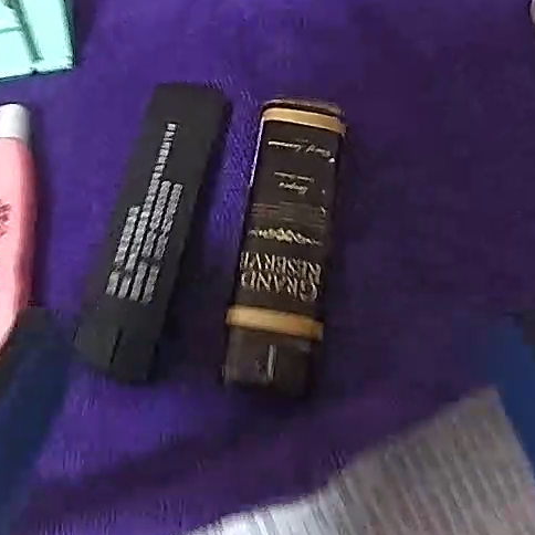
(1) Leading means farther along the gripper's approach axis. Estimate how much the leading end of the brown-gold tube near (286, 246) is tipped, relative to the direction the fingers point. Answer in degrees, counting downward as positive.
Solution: -47
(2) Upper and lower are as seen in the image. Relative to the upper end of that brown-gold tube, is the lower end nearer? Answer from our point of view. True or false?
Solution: true
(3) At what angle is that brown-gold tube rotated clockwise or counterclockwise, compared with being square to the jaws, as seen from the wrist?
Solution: 11° clockwise
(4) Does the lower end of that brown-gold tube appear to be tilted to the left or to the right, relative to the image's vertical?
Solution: to the left
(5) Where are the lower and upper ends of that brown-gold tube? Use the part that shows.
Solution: (264, 391) and (308, 101)
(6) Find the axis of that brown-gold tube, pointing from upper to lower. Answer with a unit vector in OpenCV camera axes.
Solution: (-0.15, 0.94, -0.29)
